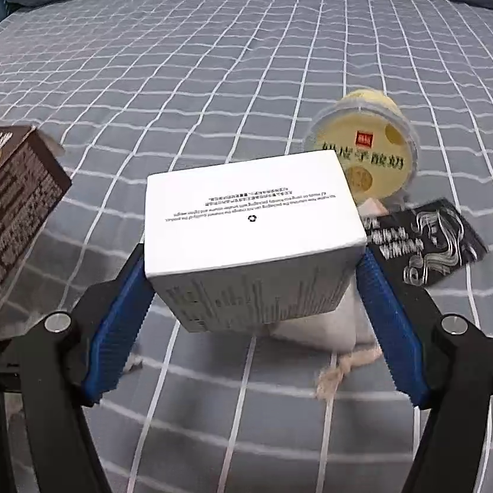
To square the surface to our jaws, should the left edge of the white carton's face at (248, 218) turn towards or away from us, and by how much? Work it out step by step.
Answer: Normal (right, down, forward): x=-0.07, y=-0.43, z=-0.90
Line between the fingertips: x=1.00, y=0.01, z=-0.03
Result: turn it 2° towards us
